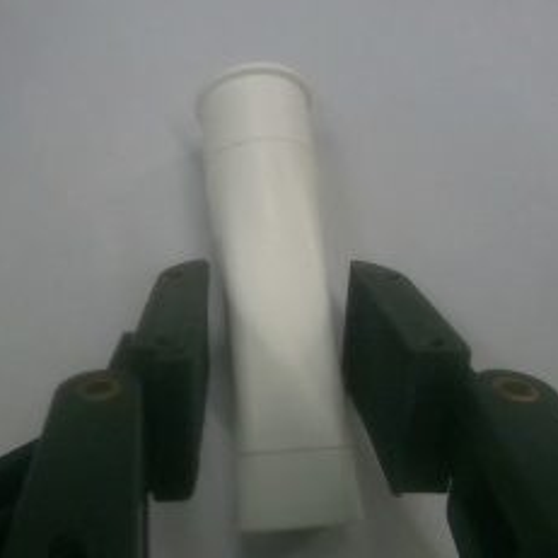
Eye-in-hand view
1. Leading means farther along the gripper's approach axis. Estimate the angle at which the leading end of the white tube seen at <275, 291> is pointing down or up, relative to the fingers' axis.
Up by 51°
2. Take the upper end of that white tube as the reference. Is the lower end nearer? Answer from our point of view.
Yes
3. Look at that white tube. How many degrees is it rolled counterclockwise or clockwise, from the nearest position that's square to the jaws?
Counterclockwise by 6°
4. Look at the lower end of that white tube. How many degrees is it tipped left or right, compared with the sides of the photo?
Right by 6°
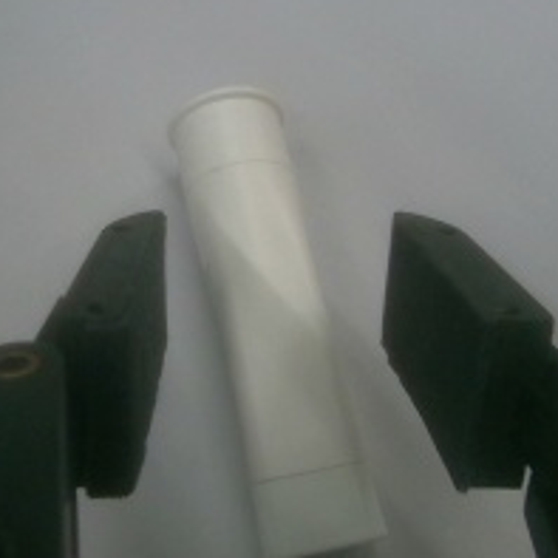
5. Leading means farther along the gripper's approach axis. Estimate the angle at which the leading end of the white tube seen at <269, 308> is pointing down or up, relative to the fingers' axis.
Up by 44°
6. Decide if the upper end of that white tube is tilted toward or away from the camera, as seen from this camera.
Away from the camera
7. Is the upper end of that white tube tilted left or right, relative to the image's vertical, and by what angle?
Left by 14°
